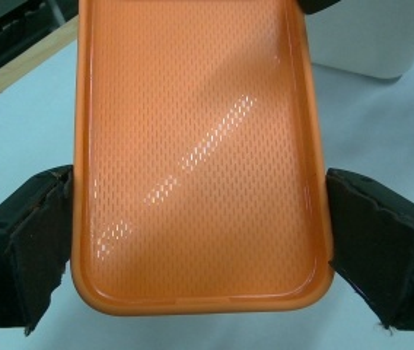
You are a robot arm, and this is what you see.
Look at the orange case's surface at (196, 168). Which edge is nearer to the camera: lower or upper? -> lower
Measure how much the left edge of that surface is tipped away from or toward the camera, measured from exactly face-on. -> 3 degrees toward
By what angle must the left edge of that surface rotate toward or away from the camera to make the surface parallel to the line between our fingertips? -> turn it 2 degrees toward the camera
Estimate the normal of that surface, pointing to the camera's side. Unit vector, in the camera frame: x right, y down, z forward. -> x=0.08, y=-0.17, z=-0.98
